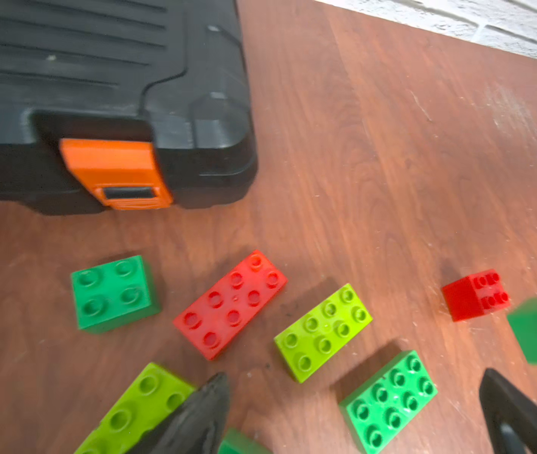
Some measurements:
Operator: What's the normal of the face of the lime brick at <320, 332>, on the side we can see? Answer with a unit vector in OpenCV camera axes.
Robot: (0.03, -0.44, -0.90)
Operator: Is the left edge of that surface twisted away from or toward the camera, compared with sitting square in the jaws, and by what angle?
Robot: 19° toward the camera
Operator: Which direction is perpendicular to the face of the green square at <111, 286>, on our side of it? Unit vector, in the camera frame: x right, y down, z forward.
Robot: (0.03, -0.42, -0.91)
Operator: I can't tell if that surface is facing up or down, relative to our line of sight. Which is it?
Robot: up
